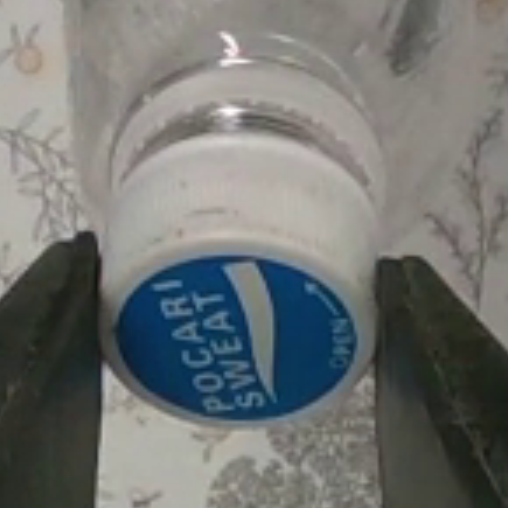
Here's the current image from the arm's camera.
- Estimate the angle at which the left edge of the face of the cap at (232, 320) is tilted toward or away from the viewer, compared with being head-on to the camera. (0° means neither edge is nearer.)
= 3 degrees away from the viewer
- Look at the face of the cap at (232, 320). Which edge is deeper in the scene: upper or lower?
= the lower edge
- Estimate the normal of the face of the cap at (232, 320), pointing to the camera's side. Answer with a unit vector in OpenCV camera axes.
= x=-0.03, y=0.54, z=-0.84
